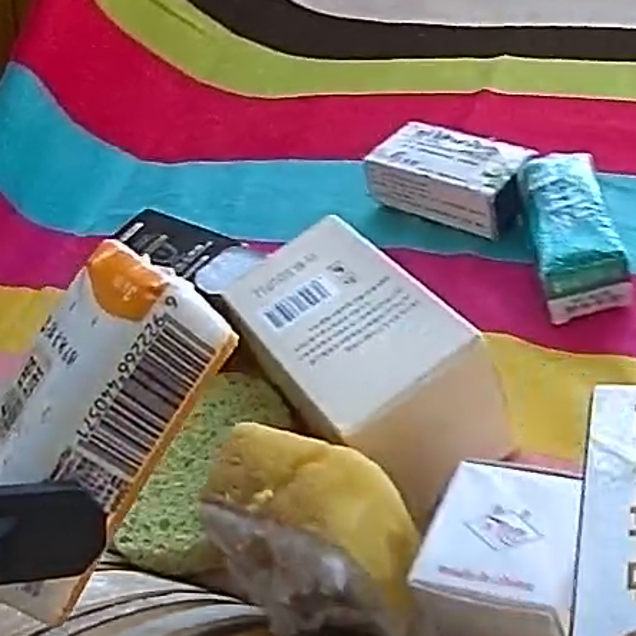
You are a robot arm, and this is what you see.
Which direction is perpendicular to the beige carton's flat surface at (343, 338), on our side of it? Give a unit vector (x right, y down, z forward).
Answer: x=-0.35, y=-0.71, z=-0.61
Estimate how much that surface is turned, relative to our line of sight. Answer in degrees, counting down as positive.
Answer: -48
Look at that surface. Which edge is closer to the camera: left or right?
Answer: the right edge
